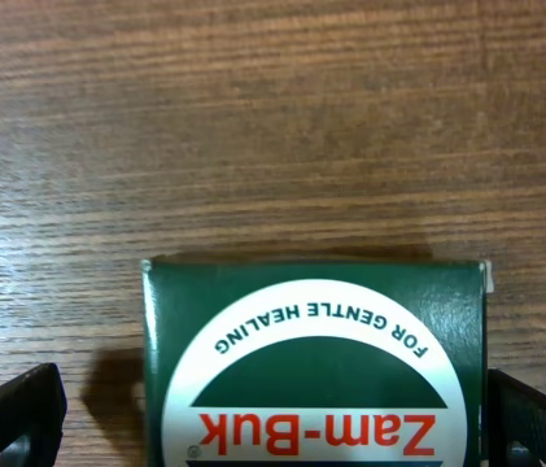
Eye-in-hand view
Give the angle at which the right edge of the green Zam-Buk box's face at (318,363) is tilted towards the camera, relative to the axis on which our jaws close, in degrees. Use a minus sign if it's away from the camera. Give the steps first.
Normal (right, down, forward): [-0.02, -0.01, -1.00]
Line between the fingertips: [1.00, 0.01, -0.01]
Result: 1
